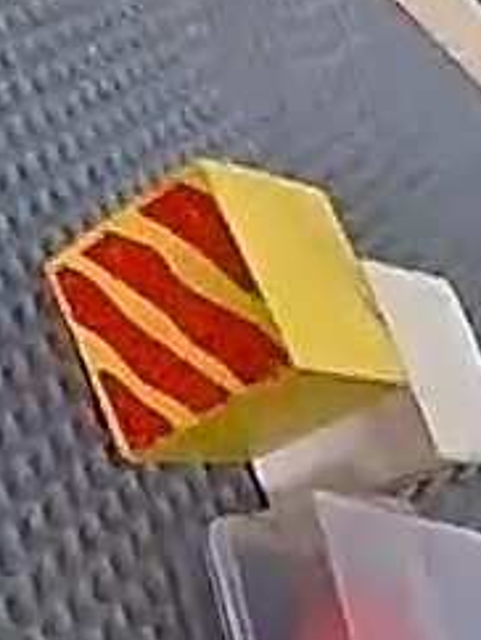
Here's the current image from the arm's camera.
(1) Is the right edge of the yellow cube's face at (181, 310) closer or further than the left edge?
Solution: closer
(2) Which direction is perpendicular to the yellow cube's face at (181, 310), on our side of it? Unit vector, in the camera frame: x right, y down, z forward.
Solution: [-0.46, -0.08, -0.89]
